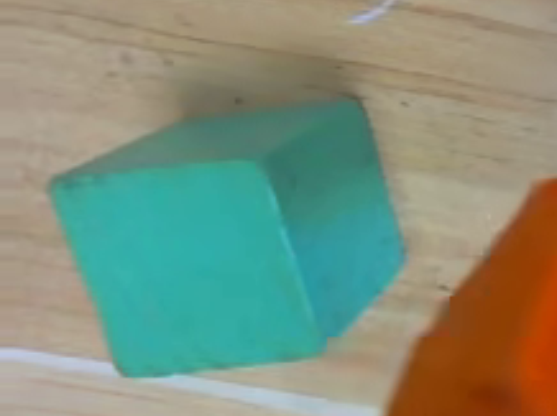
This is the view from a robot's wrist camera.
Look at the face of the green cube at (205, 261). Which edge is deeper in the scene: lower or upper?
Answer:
lower
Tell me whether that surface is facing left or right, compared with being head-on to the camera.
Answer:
left
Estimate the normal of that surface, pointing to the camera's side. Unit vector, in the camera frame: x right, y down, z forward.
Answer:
x=-0.45, y=0.35, z=-0.82
